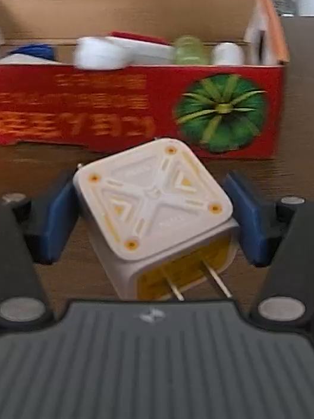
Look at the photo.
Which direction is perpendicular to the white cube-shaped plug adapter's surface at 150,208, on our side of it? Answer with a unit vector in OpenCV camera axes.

[0.03, -0.60, -0.80]

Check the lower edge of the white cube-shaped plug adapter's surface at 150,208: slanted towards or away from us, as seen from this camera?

Towards

